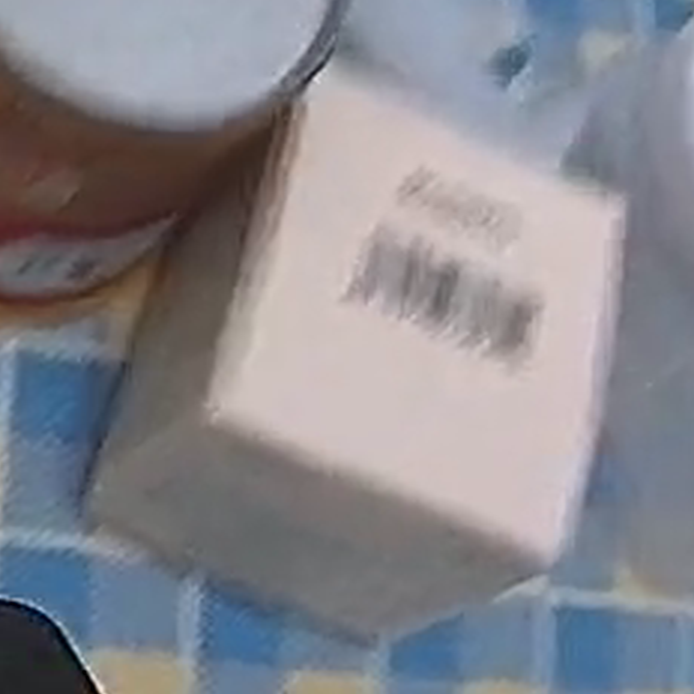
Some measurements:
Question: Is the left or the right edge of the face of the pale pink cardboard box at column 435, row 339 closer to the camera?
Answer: left

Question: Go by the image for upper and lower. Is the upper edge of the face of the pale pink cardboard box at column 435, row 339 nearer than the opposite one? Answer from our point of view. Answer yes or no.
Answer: no

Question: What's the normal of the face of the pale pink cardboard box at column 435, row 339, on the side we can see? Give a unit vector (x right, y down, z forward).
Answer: [0.45, -0.29, -0.85]

